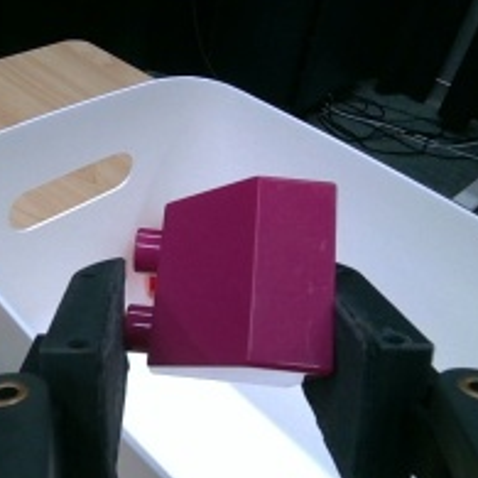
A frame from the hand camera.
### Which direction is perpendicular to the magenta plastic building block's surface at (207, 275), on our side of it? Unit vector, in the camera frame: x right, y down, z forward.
(-0.50, -0.30, -0.81)

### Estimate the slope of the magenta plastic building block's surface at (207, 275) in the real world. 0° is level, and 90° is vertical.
49 deg

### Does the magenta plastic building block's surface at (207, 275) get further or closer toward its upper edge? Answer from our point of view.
further

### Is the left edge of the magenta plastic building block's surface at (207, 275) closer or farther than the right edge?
farther

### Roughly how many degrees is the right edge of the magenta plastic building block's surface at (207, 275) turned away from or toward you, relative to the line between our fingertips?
38 deg toward me

